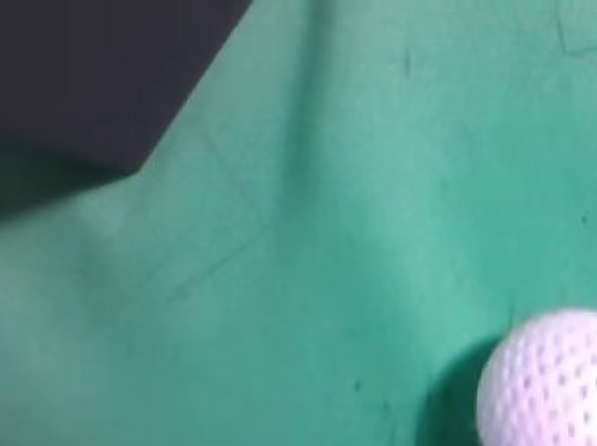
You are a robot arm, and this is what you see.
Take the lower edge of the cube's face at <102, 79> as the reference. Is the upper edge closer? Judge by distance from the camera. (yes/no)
Yes.
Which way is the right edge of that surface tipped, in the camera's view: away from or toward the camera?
Away.
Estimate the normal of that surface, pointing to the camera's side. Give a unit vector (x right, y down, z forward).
[0.77, 0.59, -0.26]
